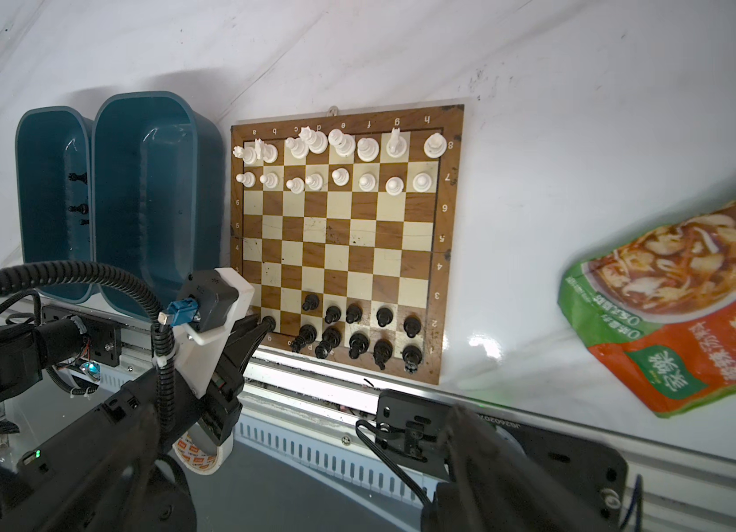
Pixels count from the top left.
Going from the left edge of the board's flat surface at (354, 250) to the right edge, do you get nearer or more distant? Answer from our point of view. Nearer
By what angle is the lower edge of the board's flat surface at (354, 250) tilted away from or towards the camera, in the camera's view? 6 degrees away from the camera
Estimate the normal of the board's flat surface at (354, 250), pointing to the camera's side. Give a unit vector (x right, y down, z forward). (-0.18, 0.15, -0.97)
